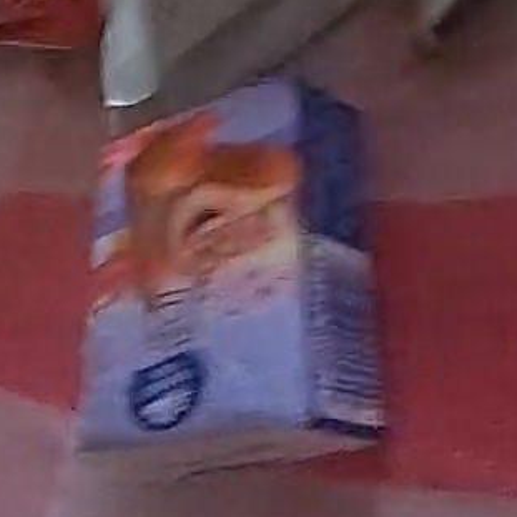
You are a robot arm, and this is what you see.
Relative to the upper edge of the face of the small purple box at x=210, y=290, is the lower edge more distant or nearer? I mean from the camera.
nearer

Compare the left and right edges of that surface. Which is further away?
left

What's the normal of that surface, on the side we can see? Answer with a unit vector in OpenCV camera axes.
[-0.56, -0.27, -0.78]

